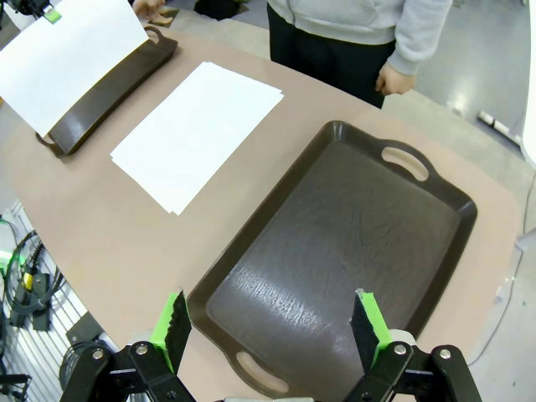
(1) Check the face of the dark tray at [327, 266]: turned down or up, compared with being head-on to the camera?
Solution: Up
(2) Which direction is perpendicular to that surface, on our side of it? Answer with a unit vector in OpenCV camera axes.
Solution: (-0.13, -0.40, -0.91)
